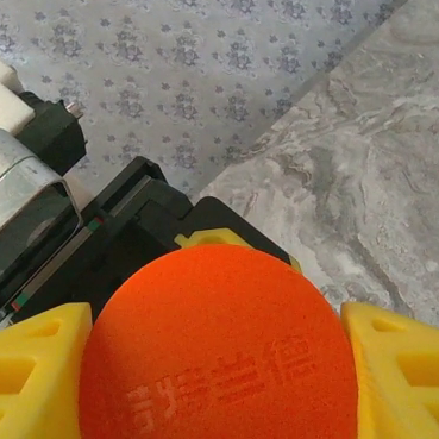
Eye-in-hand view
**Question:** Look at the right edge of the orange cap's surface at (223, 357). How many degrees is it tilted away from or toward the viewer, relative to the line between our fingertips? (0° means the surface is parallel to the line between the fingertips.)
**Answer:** 0 degrees

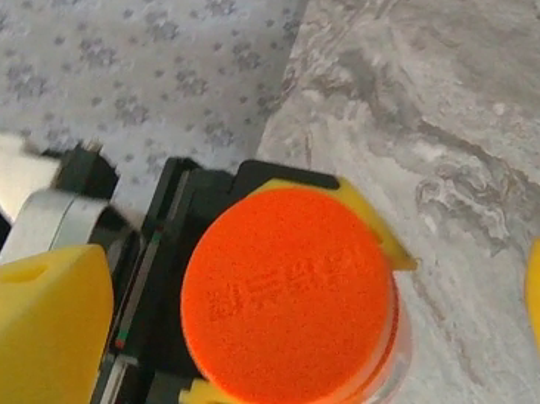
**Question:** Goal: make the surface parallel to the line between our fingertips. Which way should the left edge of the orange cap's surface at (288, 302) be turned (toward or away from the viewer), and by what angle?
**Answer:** Turn it 7 degrees toward the viewer

